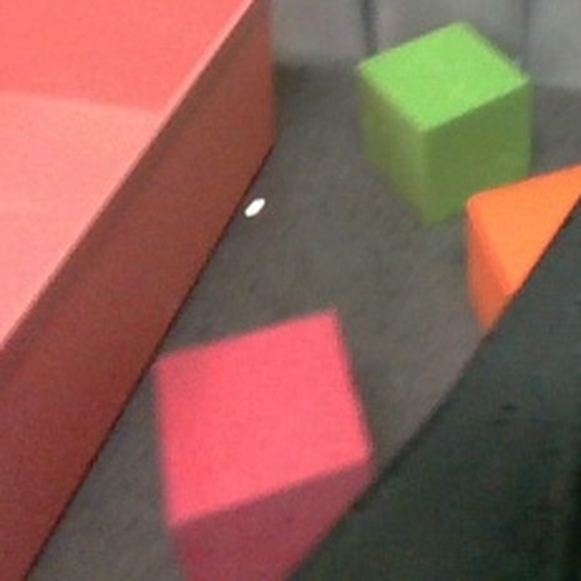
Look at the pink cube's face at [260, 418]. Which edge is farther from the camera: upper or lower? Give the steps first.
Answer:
Normal (right, down, forward): [-0.16, -0.67, -0.72]
Result: upper
